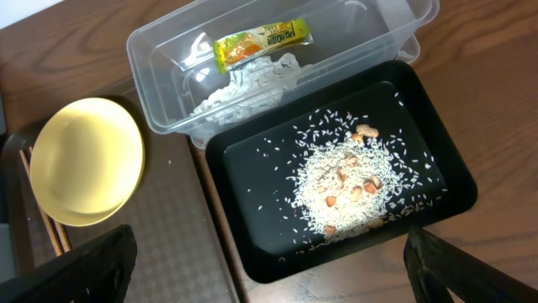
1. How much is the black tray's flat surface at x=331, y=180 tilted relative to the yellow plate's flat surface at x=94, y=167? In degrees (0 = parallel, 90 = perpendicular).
1 degree
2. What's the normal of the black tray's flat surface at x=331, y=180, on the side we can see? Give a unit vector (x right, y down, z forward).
(-0.16, -0.15, -0.98)
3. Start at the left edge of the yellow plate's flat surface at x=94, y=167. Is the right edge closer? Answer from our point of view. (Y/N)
Y
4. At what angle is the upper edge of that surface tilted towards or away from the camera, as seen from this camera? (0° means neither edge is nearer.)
7 degrees away
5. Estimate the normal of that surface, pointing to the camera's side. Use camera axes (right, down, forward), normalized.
(-0.15, -0.14, -0.98)
